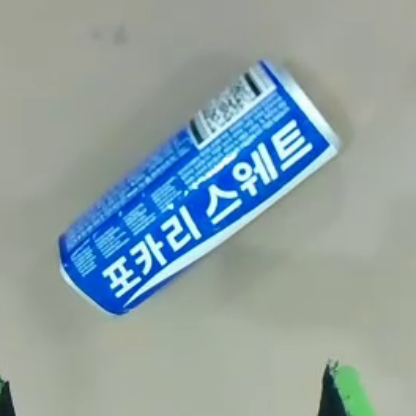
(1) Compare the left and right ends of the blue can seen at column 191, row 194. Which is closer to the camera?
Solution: Right
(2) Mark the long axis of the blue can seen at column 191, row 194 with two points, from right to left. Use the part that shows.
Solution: column 305, row 94 and column 77, row 293
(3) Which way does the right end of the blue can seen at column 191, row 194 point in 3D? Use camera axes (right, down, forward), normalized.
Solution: [0.74, -0.63, -0.25]
